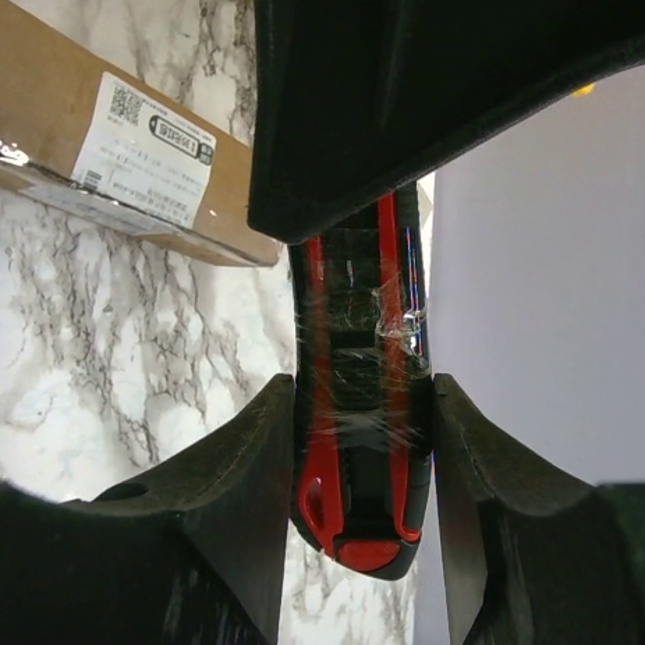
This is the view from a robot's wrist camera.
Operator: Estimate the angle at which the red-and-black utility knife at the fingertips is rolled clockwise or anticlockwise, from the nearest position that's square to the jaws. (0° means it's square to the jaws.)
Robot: clockwise by 2°
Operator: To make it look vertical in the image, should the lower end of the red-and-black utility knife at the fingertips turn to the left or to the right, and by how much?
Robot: turn it right by 1°
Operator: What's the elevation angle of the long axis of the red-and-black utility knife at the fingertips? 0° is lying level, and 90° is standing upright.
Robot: 4°
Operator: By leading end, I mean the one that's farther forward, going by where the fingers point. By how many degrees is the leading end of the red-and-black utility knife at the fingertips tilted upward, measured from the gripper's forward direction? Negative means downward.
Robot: 53
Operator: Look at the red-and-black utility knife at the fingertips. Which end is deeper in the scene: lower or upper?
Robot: lower
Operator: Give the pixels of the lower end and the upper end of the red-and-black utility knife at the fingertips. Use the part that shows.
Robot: (x=358, y=579) and (x=363, y=183)
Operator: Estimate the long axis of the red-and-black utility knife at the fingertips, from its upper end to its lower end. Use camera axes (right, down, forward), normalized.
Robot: x=0.00, y=0.97, z=0.24
